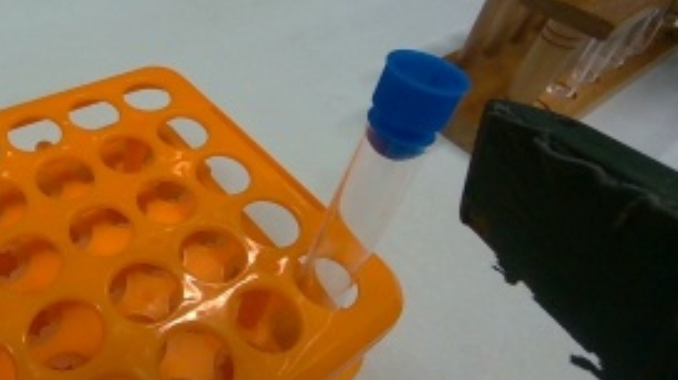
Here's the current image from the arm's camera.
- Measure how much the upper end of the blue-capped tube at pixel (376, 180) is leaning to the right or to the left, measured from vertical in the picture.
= Right by 26°.
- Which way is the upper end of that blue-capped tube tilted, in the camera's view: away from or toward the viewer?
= Toward.
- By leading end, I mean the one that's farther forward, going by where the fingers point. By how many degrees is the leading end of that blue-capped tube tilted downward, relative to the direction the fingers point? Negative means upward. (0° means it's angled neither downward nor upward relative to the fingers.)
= 68
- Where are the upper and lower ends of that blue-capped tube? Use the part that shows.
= (437, 57) and (316, 300)
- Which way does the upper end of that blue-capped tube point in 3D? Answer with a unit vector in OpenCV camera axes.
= (0.30, -0.66, -0.69)
